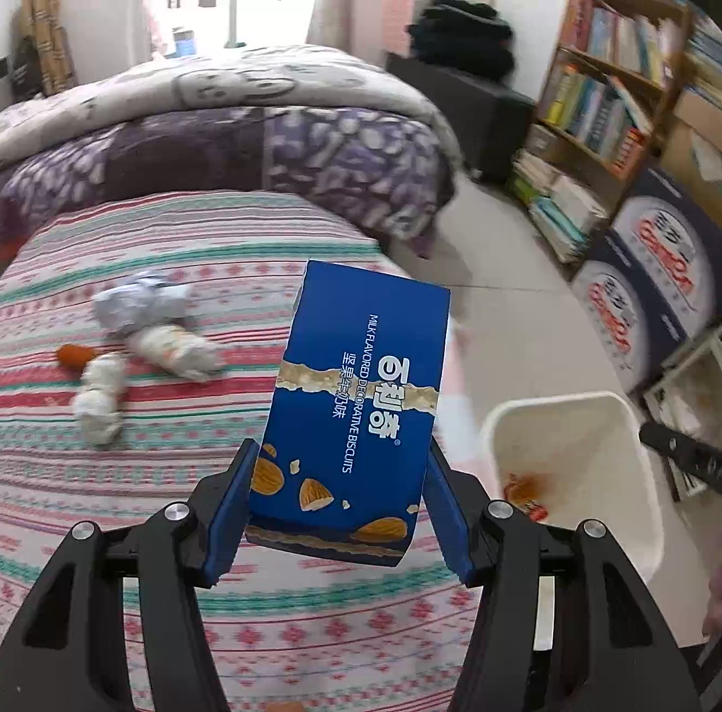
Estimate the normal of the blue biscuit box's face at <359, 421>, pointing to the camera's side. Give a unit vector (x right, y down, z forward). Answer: (0.09, -0.28, -0.95)
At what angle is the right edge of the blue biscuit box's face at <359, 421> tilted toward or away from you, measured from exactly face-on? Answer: Away by 5°.
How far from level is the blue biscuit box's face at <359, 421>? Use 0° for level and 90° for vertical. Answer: 17°.
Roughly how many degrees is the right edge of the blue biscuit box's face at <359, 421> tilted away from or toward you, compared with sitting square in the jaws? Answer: Away by 1°.
